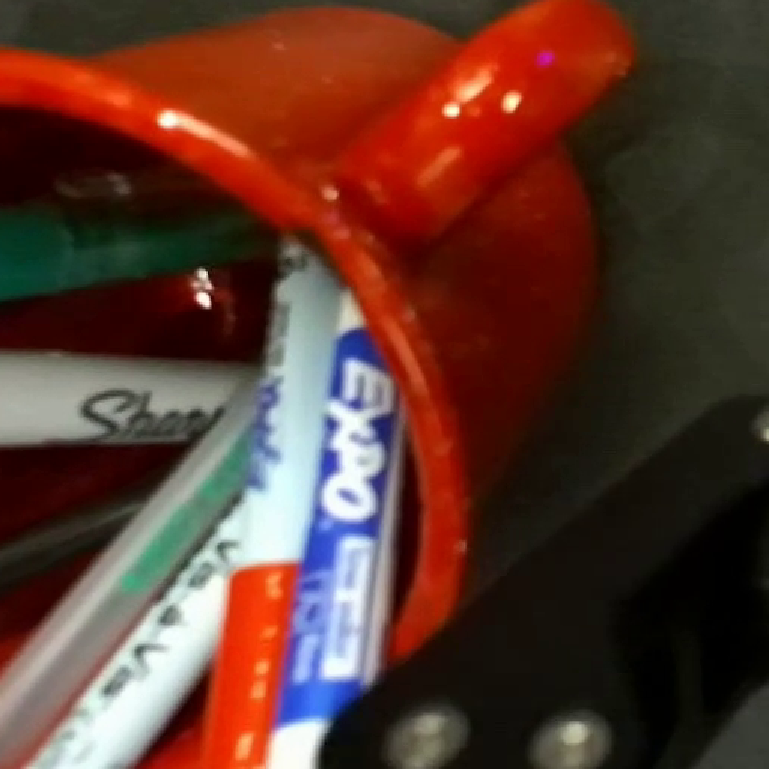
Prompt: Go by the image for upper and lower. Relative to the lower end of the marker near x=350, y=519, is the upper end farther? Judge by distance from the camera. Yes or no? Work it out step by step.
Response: Ends: upper x=375, y=296; lower x=322, y=767
Axis, lower to upper (right, down, forward): x=0.06, y=-0.89, z=0.45
Result: Yes

